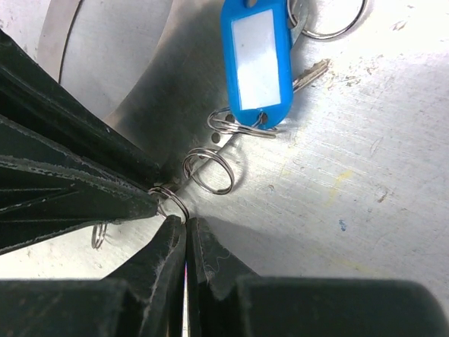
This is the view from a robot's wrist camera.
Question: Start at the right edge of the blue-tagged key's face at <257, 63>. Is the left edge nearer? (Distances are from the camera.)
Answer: Nope

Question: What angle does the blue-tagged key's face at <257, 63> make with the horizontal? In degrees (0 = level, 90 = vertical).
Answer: 7 degrees

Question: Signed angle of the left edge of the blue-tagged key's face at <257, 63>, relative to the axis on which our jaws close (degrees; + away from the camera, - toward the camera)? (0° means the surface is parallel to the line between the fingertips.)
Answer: 30

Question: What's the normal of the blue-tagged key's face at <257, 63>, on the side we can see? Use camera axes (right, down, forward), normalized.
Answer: (-0.40, 0.11, -0.91)

